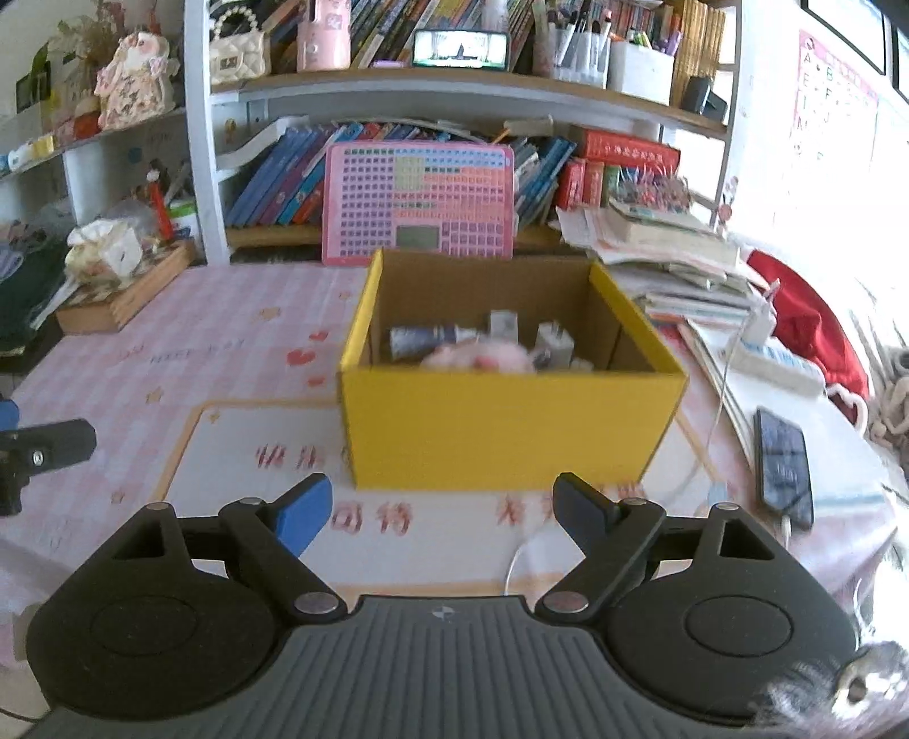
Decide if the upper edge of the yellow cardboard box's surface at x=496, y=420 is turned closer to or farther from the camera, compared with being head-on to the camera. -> closer
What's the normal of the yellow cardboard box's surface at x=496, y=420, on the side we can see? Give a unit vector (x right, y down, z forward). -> [0.05, 0.61, -0.79]
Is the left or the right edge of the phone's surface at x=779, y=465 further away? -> right
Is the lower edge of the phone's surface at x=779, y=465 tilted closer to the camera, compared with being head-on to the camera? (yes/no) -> yes
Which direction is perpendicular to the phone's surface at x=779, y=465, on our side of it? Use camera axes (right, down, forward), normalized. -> [0.10, -0.78, -0.61]
